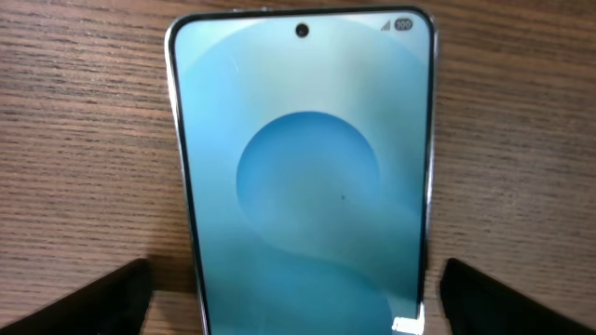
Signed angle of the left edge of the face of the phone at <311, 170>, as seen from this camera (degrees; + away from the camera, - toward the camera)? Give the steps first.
Normal (right, down, forward): x=0.03, y=0.21, z=-0.98
Result: -5
